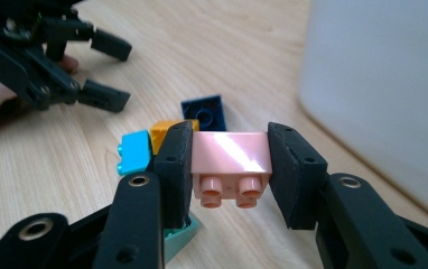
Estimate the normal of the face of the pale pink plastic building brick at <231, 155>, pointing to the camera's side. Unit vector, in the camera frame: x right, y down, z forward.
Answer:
[0.04, -0.51, -0.86]
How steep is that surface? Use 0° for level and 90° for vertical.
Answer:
10 degrees.
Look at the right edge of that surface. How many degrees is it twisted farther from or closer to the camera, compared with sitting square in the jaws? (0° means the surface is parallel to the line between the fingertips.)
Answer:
Farther from the camera by 1 degree.
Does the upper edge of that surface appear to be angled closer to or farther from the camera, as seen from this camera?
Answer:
Farther from the camera.
